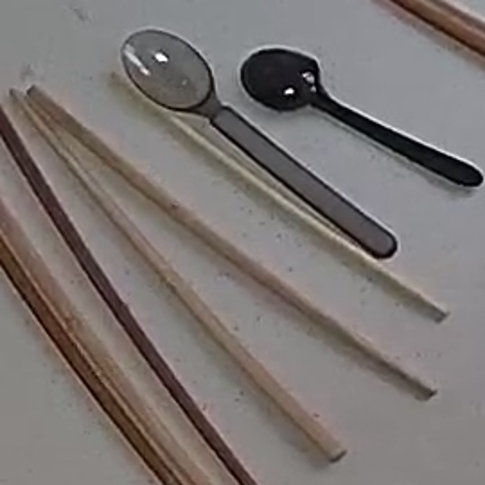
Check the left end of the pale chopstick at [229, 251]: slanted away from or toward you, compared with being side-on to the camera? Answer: away from me
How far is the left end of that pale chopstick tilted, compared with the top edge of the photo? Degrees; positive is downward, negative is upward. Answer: -37
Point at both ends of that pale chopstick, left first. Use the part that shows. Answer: [36, 92] and [434, 392]
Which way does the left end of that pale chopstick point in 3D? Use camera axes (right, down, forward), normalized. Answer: [-0.72, -0.57, 0.39]
